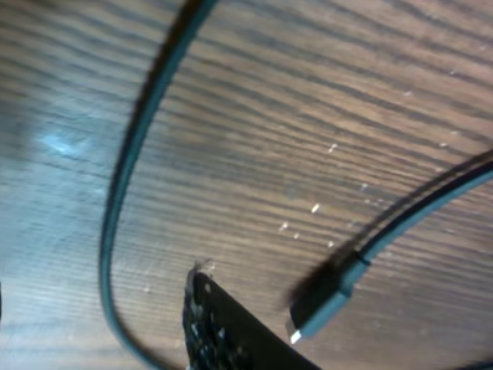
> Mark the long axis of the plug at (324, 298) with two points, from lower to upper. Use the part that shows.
(287, 338) and (361, 257)
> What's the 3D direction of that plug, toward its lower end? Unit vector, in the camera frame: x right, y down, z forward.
(-0.53, 0.80, 0.29)
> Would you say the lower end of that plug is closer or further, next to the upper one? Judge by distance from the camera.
further
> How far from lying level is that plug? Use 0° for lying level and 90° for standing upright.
10°
